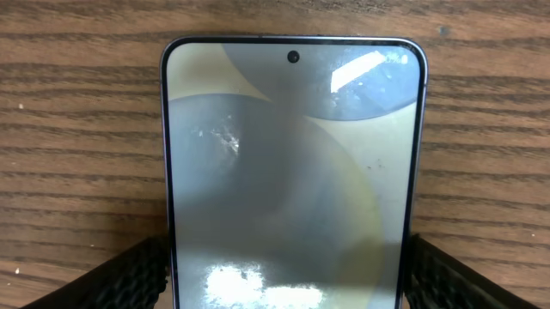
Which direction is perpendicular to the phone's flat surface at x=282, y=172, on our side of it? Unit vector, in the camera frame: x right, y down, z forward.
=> [-0.02, 0.16, -0.99]
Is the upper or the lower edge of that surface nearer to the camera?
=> the upper edge
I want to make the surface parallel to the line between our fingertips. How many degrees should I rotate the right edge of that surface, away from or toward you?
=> turn it 1 degree away from me
